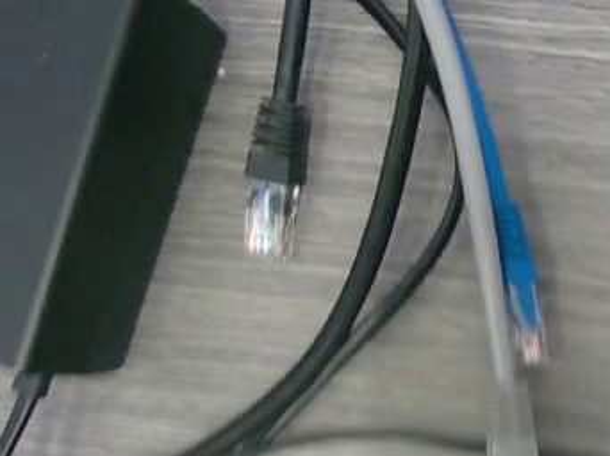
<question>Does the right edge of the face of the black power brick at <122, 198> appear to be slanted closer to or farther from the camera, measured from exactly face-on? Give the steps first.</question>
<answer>Normal (right, down, forward): (0.80, 0.30, -0.53)
Result: Farther.</answer>
